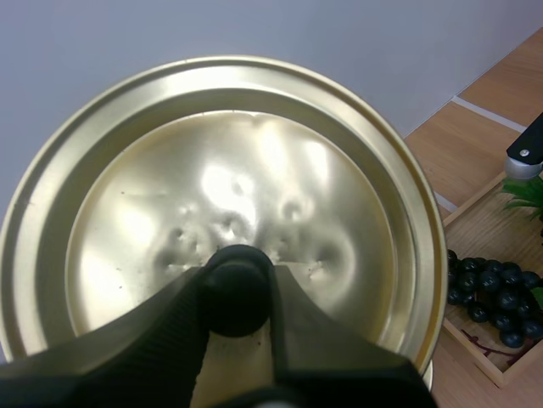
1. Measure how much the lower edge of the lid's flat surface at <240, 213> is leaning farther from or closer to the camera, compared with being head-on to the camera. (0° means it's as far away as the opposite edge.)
4 degrees closer
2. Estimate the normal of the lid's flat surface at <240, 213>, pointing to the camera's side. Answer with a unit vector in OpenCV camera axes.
x=0.04, y=-0.09, z=-1.00
